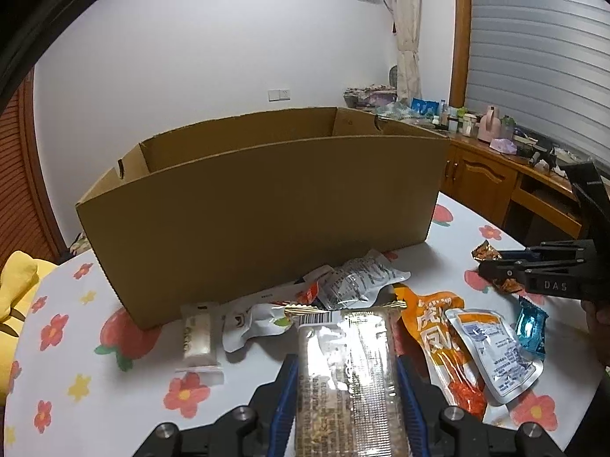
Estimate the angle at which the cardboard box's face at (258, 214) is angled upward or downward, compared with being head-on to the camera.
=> 27° down
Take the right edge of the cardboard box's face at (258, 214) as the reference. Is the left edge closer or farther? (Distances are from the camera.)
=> closer
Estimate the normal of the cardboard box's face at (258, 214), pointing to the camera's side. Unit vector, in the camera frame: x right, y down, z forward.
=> [0.38, 0.49, -0.78]
